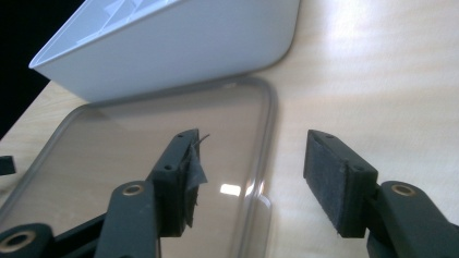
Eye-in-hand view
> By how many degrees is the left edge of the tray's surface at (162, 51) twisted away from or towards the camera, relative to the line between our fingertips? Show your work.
Normal (right, down, forward): [-0.20, 0.89, -0.42]
Line between the fingertips: [1.00, 0.01, 0.00]
Result: away by 11°
